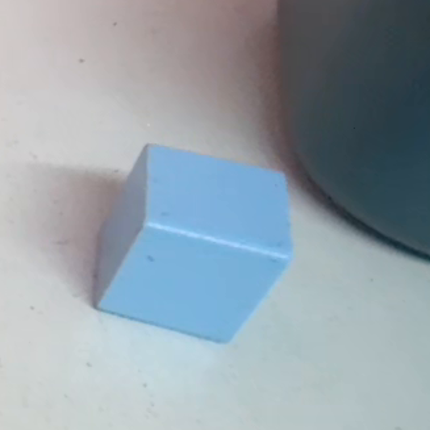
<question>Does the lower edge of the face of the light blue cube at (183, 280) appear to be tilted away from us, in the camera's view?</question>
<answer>Yes</answer>
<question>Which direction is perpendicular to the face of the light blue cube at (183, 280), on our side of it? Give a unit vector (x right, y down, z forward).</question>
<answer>x=0.07, y=0.63, z=-0.77</answer>
